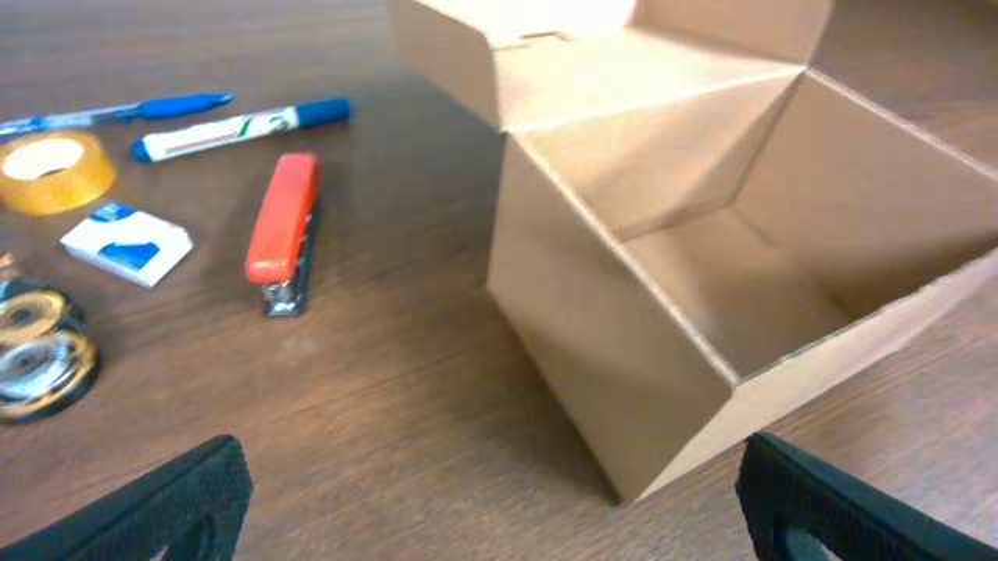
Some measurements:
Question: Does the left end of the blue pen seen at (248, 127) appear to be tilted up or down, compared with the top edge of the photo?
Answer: down

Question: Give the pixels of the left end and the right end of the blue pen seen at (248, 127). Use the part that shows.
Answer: (131, 152) and (350, 105)

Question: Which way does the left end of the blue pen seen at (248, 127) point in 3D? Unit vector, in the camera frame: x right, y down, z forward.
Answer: [-0.84, 0.35, -0.42]

